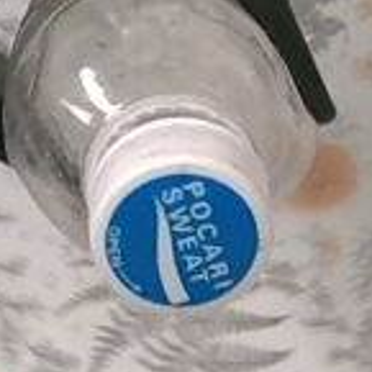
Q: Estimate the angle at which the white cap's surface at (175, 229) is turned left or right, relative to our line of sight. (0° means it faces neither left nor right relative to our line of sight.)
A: 5 deg right
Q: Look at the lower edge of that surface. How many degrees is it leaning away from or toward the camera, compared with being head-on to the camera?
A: 23 deg away
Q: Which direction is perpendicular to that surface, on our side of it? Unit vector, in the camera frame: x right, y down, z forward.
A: [0.08, 0.35, -0.93]
